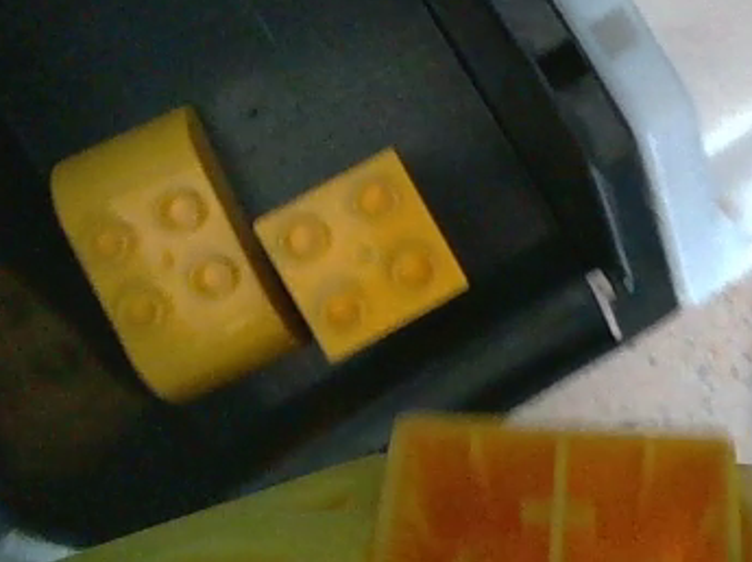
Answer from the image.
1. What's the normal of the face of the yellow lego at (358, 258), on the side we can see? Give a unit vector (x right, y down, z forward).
(-0.10, 0.10, -0.99)
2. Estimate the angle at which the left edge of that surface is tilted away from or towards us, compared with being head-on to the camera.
away from us by 7°
